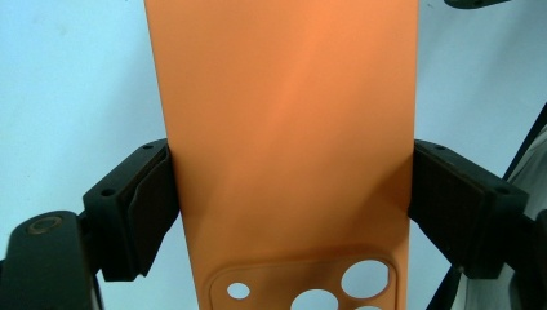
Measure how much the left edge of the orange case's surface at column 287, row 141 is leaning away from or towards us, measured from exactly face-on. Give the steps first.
Normal (right, down, forward): x=0.02, y=0.23, z=-0.97
Result: Towards by 4°
